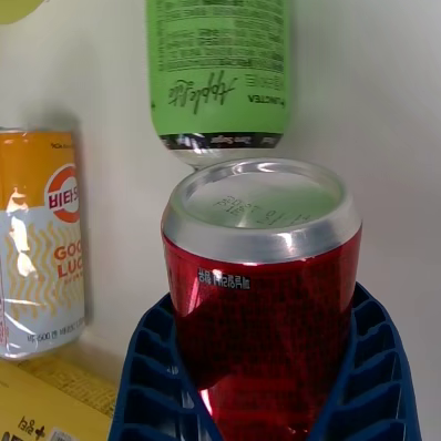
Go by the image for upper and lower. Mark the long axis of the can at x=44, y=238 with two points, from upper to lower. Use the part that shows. x=39, y=130 and x=51, y=352
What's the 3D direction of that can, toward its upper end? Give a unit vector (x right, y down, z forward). x=-0.05, y=-0.99, z=-0.16
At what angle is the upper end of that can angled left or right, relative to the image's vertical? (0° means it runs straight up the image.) 3 degrees left
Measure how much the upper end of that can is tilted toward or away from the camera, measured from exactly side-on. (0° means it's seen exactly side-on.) 10 degrees toward
